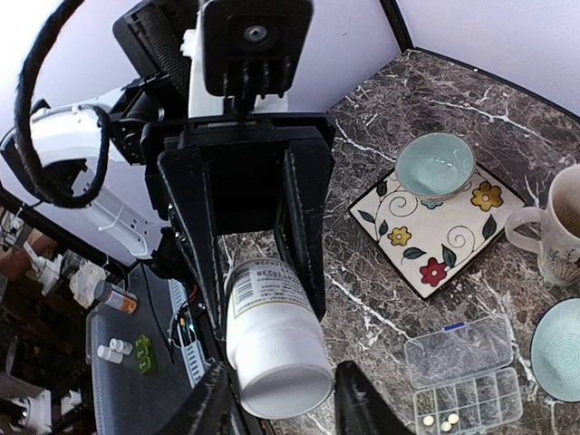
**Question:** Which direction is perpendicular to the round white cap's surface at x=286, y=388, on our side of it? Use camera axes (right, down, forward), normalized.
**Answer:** x=0.18, y=0.33, z=-0.93

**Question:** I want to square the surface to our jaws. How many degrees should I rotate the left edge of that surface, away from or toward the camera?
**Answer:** turn it away from the camera by 9 deg

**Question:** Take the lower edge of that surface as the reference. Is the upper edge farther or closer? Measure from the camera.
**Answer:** closer

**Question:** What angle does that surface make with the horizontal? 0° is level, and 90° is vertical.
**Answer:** 67 deg

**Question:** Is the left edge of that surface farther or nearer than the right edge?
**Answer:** nearer

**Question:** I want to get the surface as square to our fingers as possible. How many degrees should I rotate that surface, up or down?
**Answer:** turn it down by 6 deg

